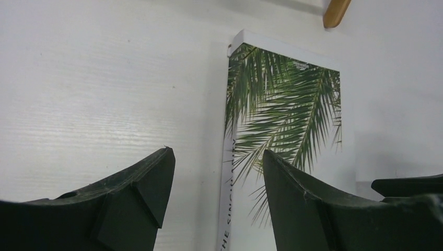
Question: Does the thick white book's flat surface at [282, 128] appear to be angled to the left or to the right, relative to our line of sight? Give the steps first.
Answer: Normal (right, down, forward): x=0.35, y=-0.15, z=-0.92
Result: to the right

